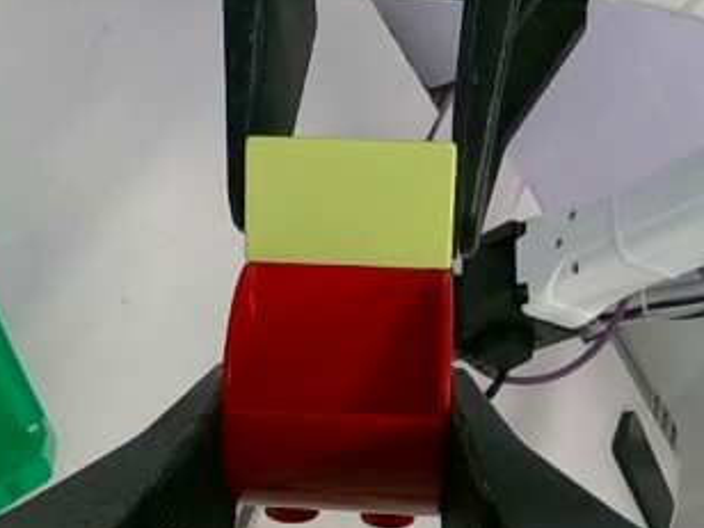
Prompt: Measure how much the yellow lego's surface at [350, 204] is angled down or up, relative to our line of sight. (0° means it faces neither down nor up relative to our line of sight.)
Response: down by 1°

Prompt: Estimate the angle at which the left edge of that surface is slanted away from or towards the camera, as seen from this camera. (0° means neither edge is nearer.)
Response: away by 5°

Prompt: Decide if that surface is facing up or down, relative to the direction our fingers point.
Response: up

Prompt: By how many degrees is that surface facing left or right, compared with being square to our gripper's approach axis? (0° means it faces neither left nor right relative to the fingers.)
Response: left by 4°

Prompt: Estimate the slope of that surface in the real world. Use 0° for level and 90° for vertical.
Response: 60°

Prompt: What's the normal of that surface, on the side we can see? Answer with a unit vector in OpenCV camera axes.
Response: (-0.08, 0.08, -0.99)

